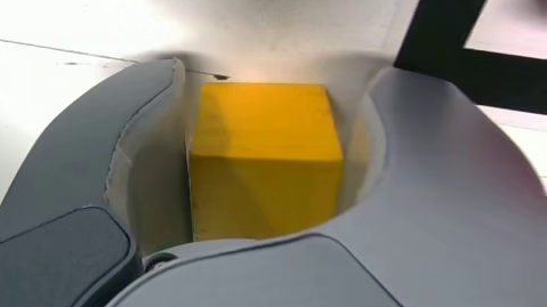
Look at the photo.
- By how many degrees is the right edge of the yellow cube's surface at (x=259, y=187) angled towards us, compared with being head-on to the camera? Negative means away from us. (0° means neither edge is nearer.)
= -2
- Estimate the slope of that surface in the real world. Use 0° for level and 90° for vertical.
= 5°
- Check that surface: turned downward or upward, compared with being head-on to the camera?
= down
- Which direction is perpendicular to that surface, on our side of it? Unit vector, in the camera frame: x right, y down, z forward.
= x=0.05, y=0.55, z=-0.84
